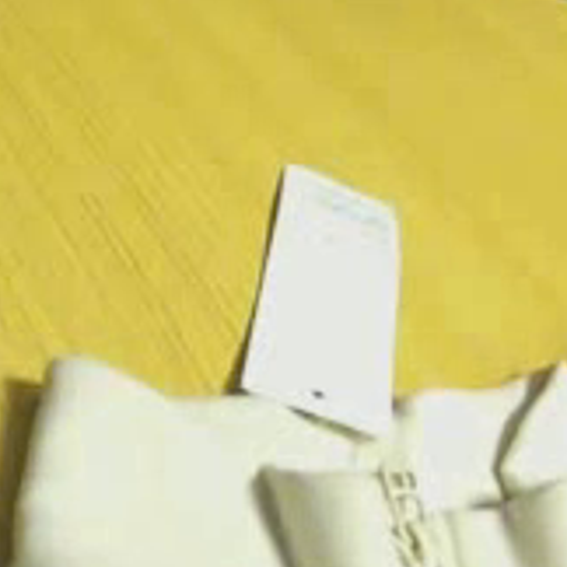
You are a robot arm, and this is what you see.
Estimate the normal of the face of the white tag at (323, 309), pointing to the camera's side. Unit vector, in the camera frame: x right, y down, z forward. [0.40, -0.66, -0.63]
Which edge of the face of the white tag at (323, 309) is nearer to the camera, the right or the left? Left
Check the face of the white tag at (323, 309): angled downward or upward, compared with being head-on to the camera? Up
